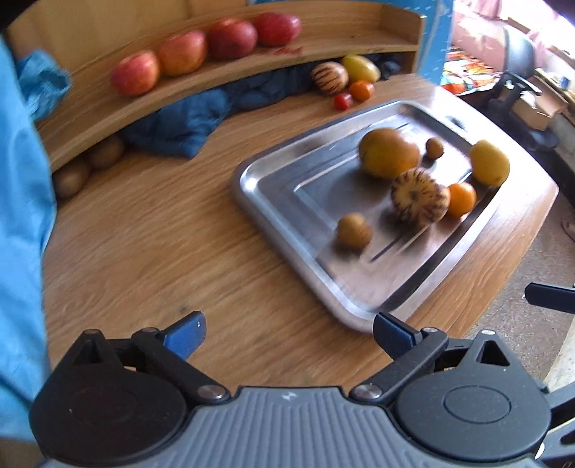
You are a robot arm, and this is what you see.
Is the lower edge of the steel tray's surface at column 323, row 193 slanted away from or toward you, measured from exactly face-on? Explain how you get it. Normal (right, down, forward): (-0.02, -0.54, -0.84)
Result: toward
